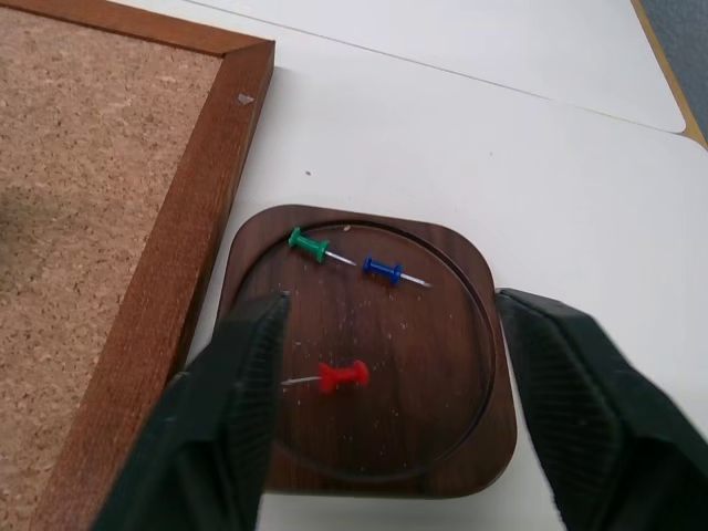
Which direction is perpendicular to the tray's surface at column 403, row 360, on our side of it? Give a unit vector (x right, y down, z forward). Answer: [0.22, -0.52, -0.82]
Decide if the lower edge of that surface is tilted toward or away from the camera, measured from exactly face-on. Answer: Toward
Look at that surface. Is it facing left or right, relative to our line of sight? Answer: Right
